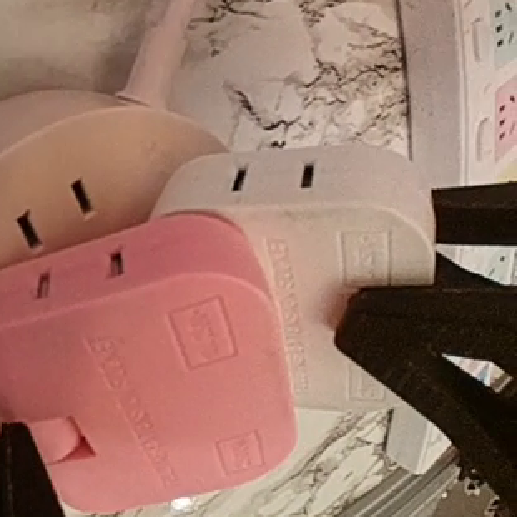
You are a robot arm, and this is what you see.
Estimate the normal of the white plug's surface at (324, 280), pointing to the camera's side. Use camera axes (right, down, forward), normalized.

x=-0.17, y=0.70, z=-0.69

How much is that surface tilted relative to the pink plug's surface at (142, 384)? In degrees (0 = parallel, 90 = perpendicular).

27 degrees.

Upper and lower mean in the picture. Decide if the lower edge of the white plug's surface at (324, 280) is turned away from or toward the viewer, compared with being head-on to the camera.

Away from the viewer.

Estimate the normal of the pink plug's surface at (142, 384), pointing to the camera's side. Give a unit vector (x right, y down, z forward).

x=0.26, y=0.57, z=-0.78

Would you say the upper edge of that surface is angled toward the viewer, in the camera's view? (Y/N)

Y

